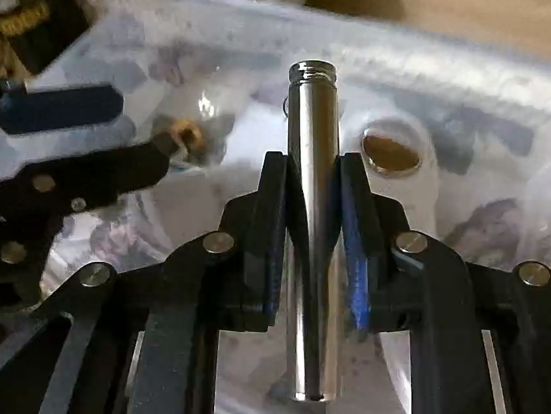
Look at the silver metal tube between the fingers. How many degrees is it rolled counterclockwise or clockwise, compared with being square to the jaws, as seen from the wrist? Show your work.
Ends: upper x=315, y=60; lower x=315, y=401
Axis, lower to upper (right, down, forward): (0.03, -0.99, 0.11)
Fingers: (0.07, -0.56, 0.82)
Result: 0°
